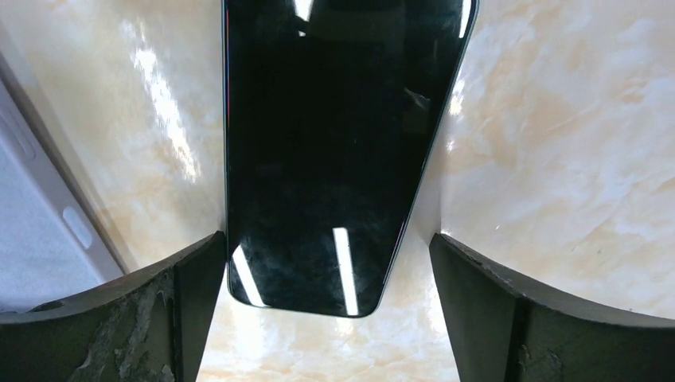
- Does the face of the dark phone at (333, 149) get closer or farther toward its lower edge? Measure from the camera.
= Farther
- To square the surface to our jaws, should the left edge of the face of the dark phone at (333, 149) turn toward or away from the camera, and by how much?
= Turn it 1° toward the camera
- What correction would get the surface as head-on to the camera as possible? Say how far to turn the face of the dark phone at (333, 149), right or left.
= Turn it 2° right
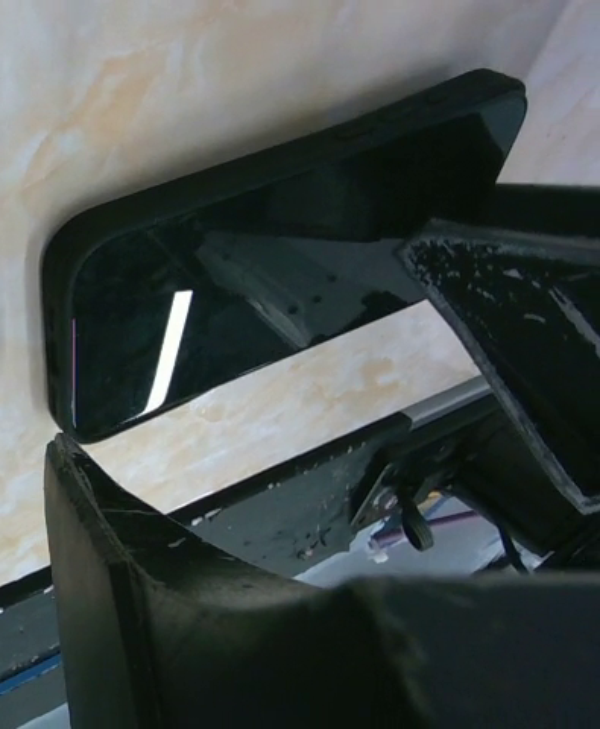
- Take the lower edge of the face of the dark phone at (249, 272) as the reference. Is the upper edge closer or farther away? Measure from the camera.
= Closer
